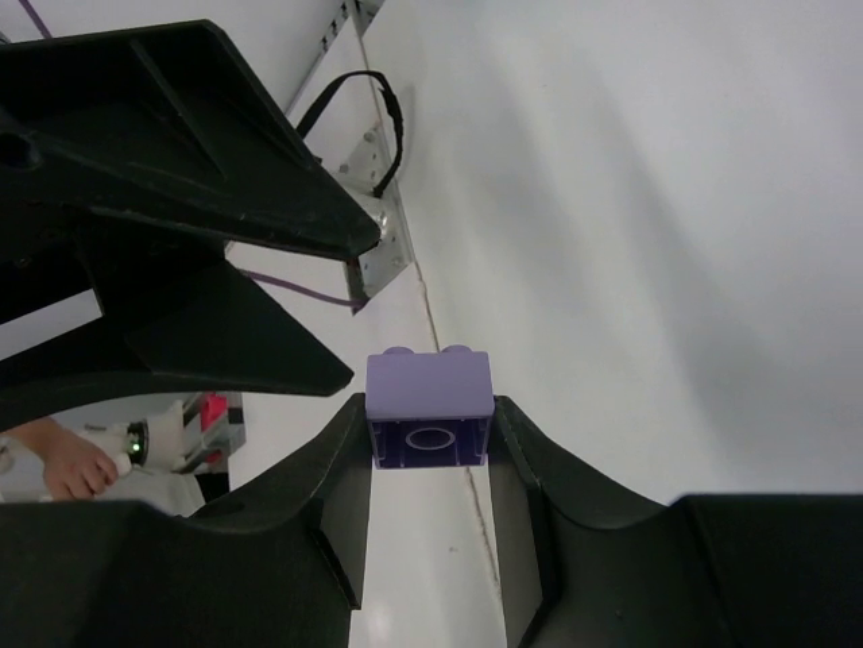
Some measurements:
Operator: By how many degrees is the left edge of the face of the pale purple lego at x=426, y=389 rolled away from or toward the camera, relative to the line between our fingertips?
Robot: 2° toward
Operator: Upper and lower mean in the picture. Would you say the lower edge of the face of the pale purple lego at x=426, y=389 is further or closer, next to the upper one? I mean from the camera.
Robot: Closer
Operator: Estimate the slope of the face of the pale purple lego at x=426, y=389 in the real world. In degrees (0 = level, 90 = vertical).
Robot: 58°
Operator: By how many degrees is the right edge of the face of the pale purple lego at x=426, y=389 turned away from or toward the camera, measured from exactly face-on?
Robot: 1° away
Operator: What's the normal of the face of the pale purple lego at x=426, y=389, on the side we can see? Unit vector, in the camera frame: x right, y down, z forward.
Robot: (0.03, -0.63, -0.78)
